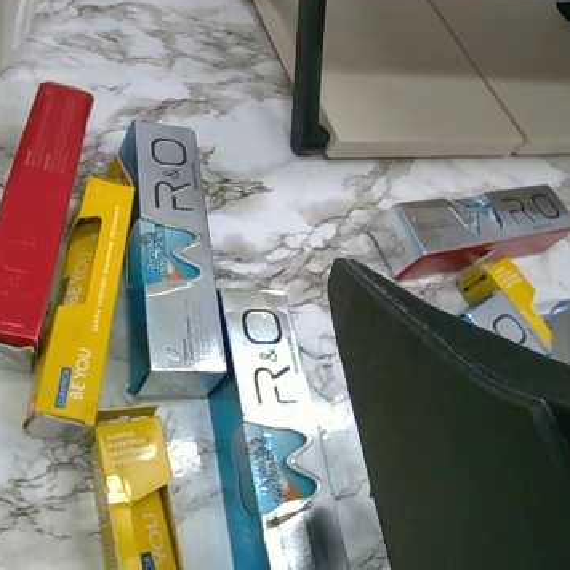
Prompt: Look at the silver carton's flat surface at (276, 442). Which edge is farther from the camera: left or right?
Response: Right.

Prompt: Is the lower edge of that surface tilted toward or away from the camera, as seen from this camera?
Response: Toward.

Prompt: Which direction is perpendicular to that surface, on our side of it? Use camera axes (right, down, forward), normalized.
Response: (0.42, -0.44, -0.79)

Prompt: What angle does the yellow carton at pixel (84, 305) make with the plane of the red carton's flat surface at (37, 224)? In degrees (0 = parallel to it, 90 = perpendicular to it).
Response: 3°.

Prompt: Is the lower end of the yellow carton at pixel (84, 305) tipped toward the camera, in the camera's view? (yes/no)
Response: Yes.

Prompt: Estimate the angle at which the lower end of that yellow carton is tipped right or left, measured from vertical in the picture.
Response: Left by 12°.

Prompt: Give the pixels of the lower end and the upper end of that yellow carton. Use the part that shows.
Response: (56, 438) and (110, 180)

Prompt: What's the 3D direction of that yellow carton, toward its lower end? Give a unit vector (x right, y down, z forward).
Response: (0.00, 0.85, -0.52)

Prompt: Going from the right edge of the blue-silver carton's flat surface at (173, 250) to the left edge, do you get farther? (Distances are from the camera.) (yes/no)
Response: No.

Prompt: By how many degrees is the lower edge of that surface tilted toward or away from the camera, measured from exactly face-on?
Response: Toward by 30°.

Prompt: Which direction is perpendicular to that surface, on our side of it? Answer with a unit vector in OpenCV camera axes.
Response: (0.41, -0.44, -0.80)

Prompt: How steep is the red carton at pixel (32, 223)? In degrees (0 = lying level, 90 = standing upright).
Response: 1°.

